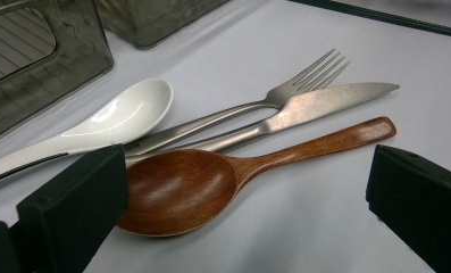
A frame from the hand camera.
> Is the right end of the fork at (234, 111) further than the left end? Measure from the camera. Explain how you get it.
Ends: right (350, 66); left (125, 154)
Axis, left to right (right, down, forward): [0.85, -0.36, 0.38]
Result: Yep.
